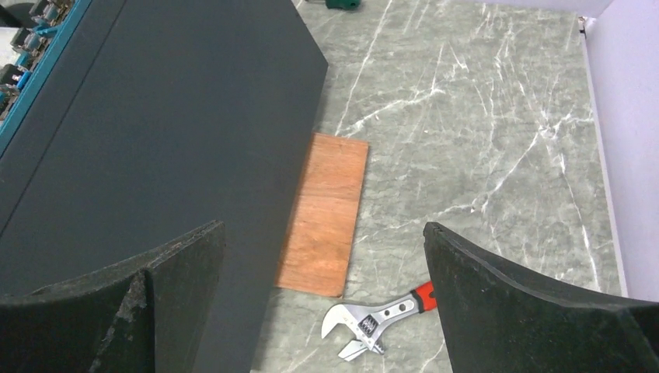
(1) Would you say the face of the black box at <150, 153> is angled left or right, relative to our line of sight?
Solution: Right
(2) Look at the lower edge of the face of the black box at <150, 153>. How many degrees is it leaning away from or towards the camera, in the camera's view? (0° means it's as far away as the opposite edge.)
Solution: 0 degrees
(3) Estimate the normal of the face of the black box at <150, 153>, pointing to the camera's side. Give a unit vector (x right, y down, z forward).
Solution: (0.90, 0.06, -0.43)
